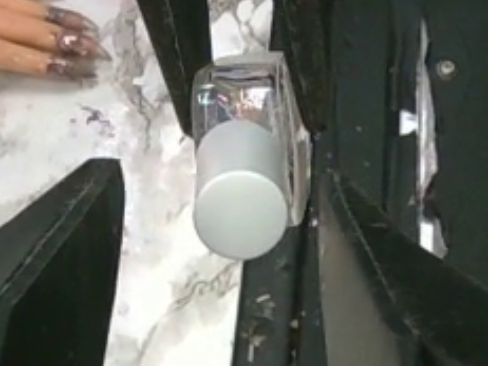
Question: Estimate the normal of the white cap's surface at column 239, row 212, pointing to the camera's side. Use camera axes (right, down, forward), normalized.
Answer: [-0.08, 0.36, -0.93]

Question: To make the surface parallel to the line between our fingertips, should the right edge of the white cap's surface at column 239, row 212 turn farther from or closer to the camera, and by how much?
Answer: turn it 4° farther from the camera

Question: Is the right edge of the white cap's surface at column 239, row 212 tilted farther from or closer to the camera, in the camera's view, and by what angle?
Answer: 6° closer to the camera

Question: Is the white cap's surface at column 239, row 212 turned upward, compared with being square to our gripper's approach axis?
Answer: yes

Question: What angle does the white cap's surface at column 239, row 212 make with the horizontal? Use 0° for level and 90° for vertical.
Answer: 45°

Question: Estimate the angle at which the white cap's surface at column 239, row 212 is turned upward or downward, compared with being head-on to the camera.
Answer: 23° downward

